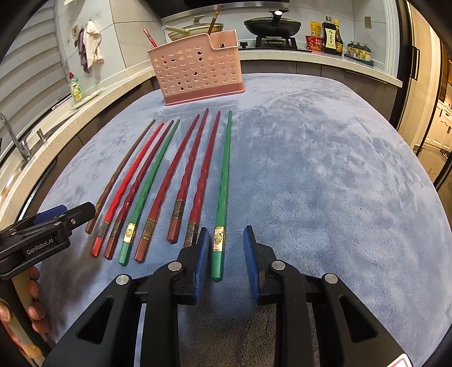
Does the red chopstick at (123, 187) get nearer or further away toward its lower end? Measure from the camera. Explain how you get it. Ends: lower (94, 256); upper (163, 122)
Axis, upper to lower (right, down, forward): x=-0.07, y=0.74, z=-0.67
Result: Nearer
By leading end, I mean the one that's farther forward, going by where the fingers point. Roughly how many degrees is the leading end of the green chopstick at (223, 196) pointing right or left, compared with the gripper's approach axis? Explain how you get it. Ends: upper (230, 110); lower (216, 281)
Axis, lower to upper (right, down, forward): x=0.05, y=-0.72, z=0.69
Fingers: x=0.00, y=-0.22, z=0.98
Result: Right by 3 degrees
